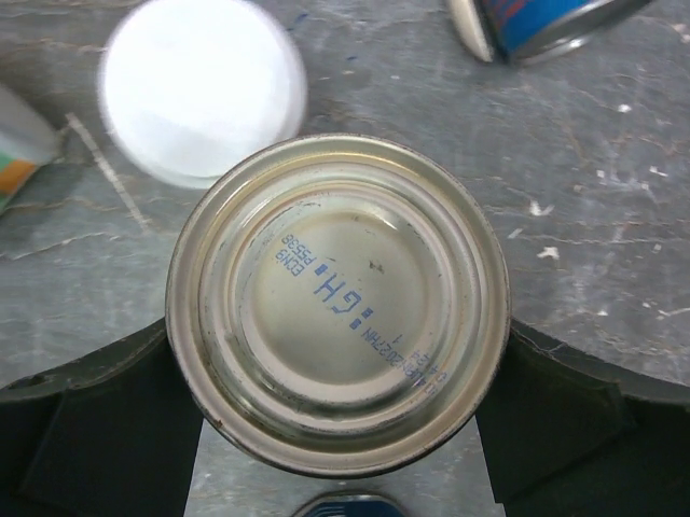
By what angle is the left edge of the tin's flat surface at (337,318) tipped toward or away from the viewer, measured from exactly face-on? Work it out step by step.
Normal (right, down, forward): (0.02, -0.20, -0.98)
Result: 0 degrees
